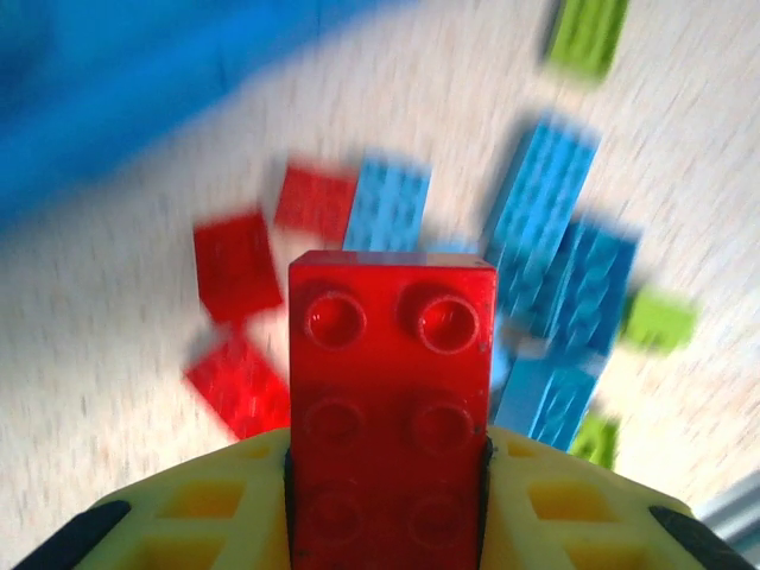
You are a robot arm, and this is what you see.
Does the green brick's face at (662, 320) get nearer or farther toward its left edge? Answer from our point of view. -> Nearer.
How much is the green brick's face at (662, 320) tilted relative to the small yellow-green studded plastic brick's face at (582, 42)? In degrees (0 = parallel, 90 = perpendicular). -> 0°.
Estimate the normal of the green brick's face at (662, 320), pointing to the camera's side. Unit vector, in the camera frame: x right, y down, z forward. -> [0.11, -0.05, -0.99]
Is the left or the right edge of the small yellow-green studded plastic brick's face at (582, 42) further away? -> The right edge.
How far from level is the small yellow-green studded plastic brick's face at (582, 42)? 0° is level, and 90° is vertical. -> 1°.
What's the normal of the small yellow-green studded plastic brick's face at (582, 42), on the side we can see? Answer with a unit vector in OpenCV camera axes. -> [0.12, -0.05, -0.99]
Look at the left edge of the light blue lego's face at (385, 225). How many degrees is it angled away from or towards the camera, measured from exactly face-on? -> Towards the camera by 7°.
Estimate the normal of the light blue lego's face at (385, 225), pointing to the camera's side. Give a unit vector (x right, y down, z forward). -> [0.10, -0.06, -0.99]
